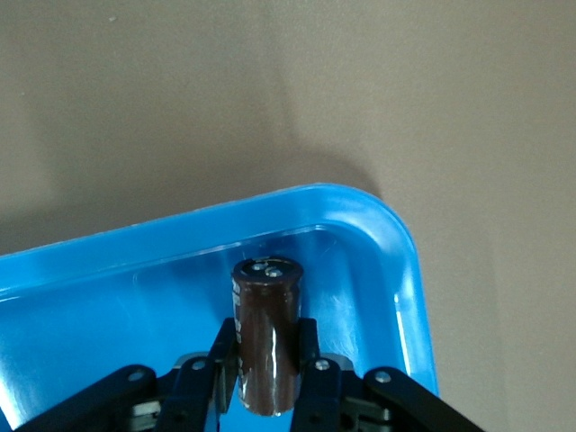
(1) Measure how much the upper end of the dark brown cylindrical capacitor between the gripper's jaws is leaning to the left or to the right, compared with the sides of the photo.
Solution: Left by 2°
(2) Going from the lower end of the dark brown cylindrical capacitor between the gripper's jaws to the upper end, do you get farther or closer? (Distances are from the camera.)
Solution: Closer
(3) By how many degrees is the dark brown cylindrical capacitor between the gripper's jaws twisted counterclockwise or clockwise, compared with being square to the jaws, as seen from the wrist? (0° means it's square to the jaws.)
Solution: 0°
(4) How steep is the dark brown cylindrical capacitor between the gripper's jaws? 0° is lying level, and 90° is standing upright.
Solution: 1°
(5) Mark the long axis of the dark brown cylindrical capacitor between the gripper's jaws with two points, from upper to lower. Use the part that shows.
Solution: (265,257) and (272,415)
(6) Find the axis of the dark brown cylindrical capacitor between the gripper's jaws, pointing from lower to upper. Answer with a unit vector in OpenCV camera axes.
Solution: x=-0.03, y=-0.98, z=-0.20
